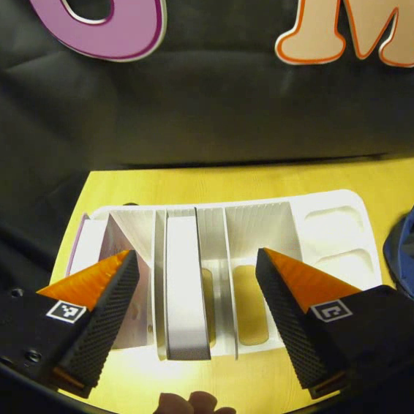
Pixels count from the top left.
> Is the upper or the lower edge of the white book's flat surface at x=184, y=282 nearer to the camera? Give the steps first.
Normal (right, down, forward): x=-0.02, y=-0.55, z=-0.83
Result: lower
